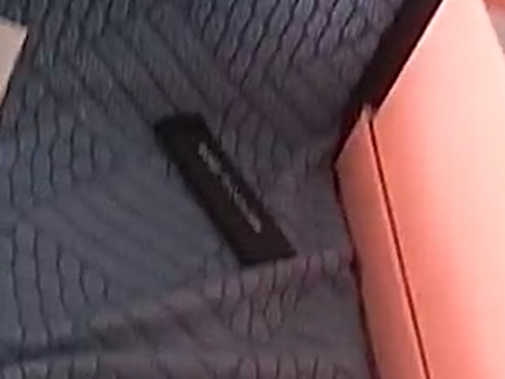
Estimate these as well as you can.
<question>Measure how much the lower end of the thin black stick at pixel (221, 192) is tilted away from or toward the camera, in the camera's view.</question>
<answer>Toward by 30°</answer>
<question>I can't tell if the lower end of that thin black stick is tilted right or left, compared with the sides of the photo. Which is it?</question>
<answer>Right</answer>
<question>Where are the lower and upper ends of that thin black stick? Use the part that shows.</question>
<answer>(276, 270) and (167, 115)</answer>
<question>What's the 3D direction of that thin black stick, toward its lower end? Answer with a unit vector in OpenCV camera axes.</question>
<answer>x=0.51, y=0.71, z=-0.48</answer>
